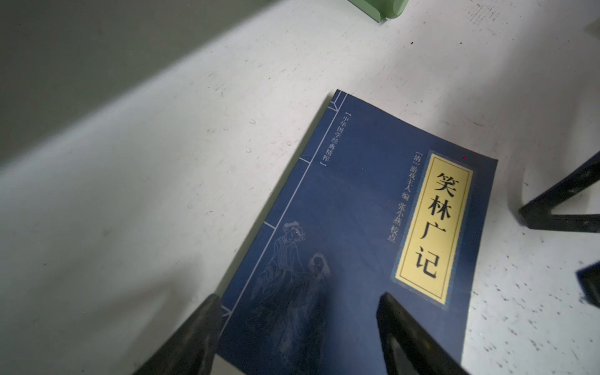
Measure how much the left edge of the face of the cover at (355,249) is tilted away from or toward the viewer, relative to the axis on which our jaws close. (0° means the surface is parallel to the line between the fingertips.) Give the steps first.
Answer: Normal (right, down, forward): [0.07, -0.33, -0.94]
Line between the fingertips: [1.00, 0.00, 0.00]
Result: toward the viewer by 4 deg
